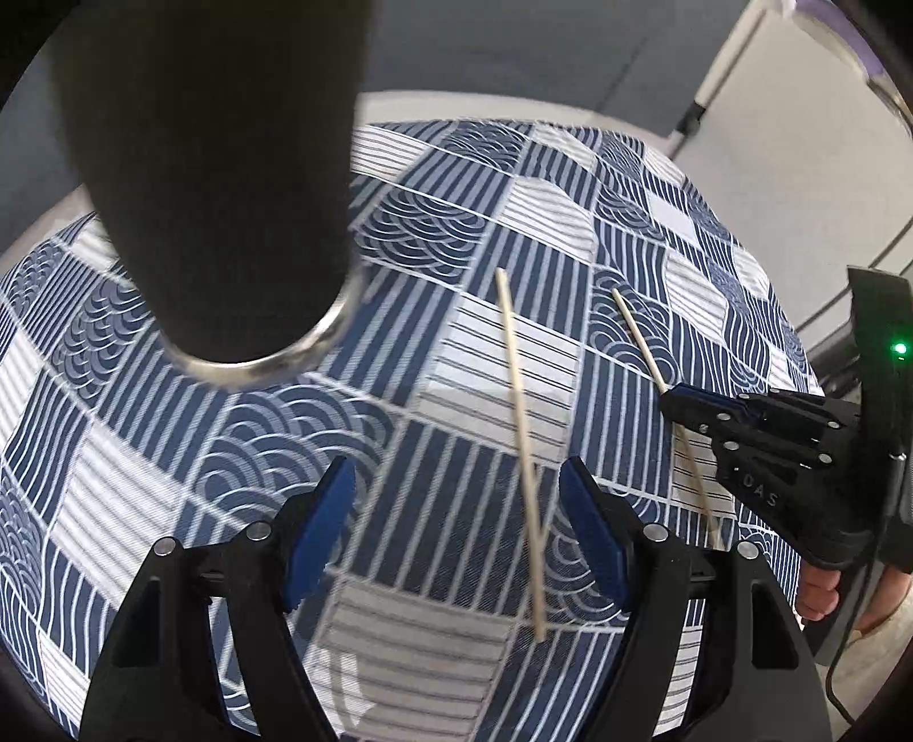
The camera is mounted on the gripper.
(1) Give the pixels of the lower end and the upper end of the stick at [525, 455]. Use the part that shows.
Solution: [540, 641] and [498, 268]
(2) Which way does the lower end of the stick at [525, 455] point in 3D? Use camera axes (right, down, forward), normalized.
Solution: x=0.06, y=0.90, z=-0.43
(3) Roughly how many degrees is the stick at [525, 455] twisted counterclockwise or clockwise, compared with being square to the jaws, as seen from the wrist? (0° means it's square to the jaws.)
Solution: 4° counterclockwise
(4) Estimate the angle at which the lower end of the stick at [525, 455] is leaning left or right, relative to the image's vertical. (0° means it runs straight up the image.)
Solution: 6° right
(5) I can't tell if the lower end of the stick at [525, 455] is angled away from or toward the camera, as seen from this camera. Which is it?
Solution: toward the camera
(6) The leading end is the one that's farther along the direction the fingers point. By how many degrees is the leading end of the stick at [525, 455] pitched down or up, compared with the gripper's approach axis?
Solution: 49° up
